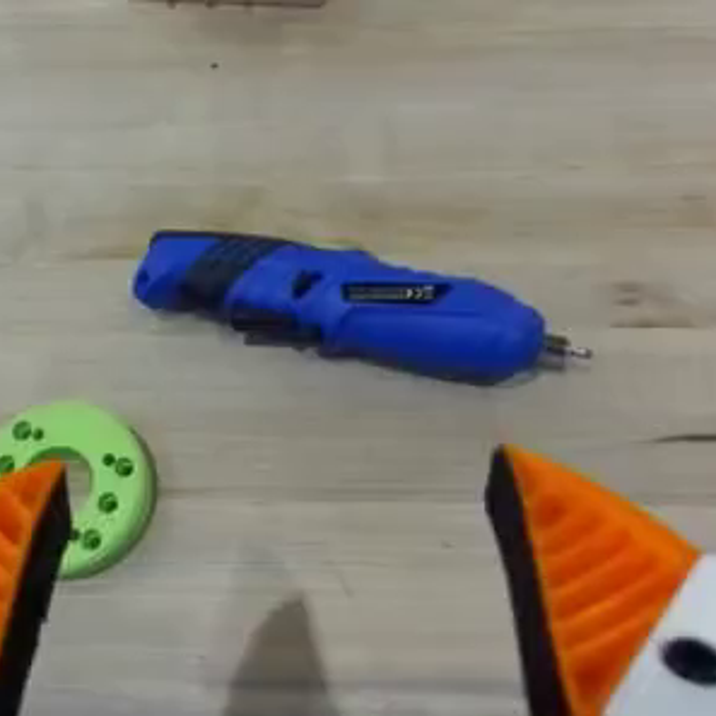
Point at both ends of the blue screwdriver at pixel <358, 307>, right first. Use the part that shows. <588, 359> and <138, 258>
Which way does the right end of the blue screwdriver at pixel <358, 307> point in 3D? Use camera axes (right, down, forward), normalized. x=0.96, y=0.23, z=-0.15
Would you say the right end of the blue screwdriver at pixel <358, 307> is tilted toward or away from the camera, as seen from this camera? toward
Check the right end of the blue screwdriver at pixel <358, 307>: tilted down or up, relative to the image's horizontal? down
